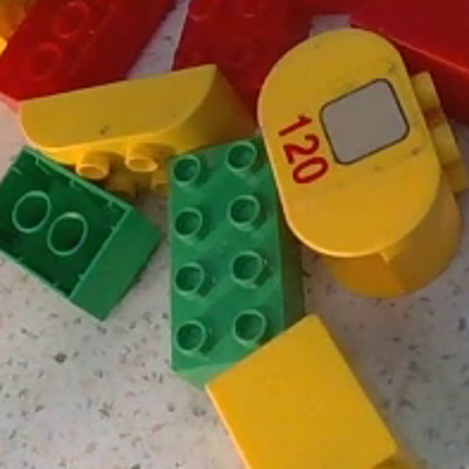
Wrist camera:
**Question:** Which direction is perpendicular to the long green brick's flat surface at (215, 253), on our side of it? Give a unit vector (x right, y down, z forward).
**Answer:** [-0.38, -0.39, -0.84]

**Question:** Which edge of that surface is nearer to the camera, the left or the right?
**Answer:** the right edge

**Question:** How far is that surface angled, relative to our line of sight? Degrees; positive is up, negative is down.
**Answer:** 24

